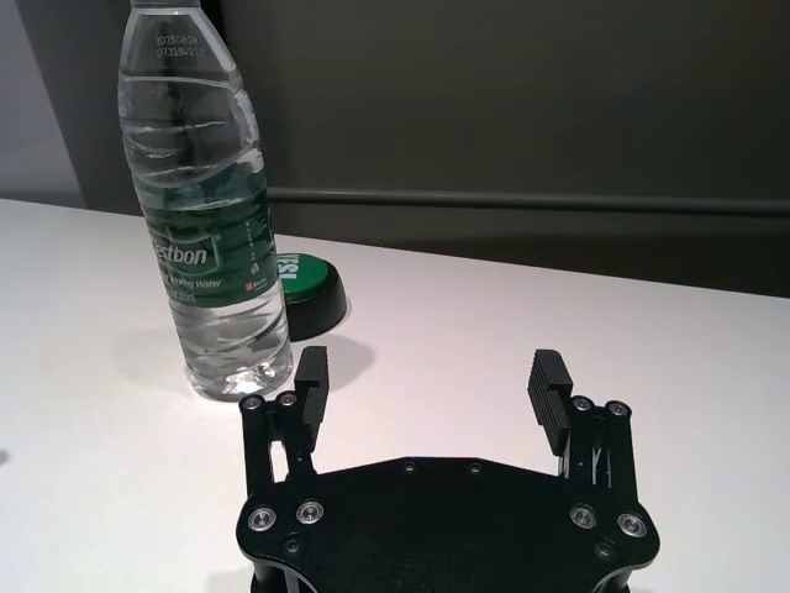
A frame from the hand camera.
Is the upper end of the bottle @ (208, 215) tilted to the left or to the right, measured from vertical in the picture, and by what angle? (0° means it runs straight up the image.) 12 degrees left
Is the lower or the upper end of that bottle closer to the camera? upper
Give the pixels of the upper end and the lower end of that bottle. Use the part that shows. (162, 0) and (247, 397)
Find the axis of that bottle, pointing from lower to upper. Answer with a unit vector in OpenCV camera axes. [-0.02, -0.87, -0.49]
